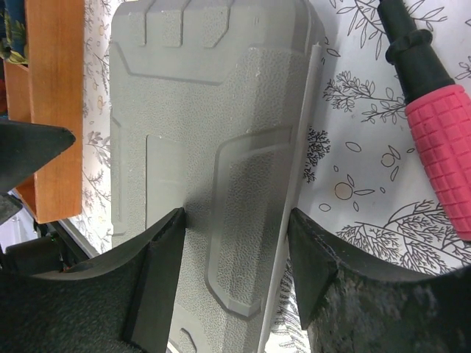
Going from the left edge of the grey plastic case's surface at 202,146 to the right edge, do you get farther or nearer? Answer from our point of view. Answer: nearer
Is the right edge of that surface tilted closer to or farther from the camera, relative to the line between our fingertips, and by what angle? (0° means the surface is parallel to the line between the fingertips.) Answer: closer by 36 degrees
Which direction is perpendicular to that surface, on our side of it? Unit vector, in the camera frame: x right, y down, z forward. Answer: (-0.60, 0.16, -0.78)
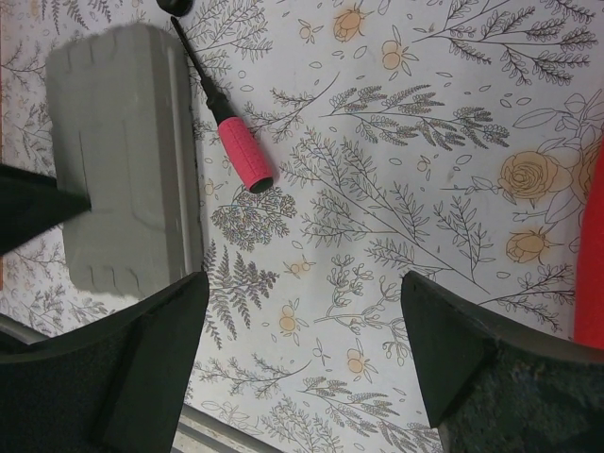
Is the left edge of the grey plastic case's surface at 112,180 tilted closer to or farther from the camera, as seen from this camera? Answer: farther
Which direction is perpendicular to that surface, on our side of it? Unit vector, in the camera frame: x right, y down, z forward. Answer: (-0.40, 0.11, -0.91)
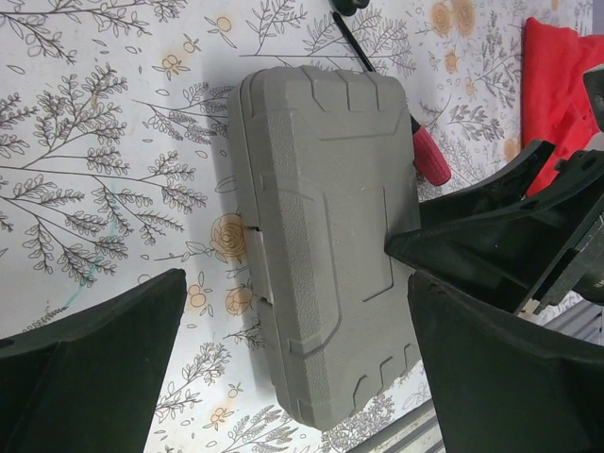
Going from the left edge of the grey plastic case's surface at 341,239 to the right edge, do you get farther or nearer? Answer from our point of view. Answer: farther
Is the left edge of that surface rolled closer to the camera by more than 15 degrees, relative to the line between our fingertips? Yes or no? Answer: yes
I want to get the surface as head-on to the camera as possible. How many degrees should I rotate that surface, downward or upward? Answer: turn it up by 4 degrees
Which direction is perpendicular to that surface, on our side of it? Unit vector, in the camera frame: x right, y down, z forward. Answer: (0.59, 0.02, -0.80)
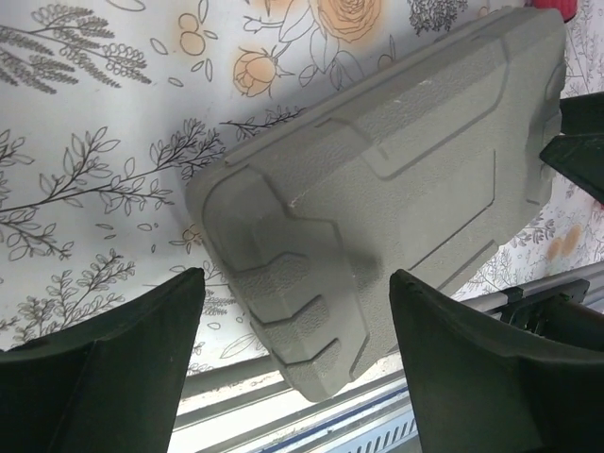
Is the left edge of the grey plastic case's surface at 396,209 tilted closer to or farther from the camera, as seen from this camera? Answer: closer
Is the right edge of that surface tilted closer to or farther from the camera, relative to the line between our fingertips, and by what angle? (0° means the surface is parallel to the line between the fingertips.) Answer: farther by 33 degrees
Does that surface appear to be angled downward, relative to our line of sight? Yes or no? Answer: yes
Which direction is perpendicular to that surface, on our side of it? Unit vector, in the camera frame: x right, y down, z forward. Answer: (0.54, 0.32, -0.78)
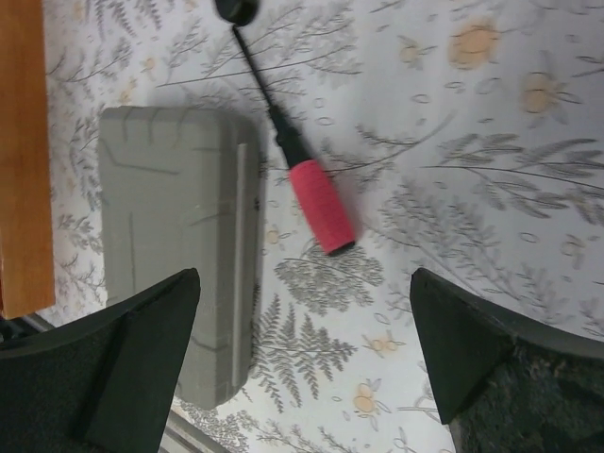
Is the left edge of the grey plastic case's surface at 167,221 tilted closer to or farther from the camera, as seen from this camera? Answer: farther
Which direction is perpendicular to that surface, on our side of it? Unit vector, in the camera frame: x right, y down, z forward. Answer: (-0.52, 0.15, -0.84)
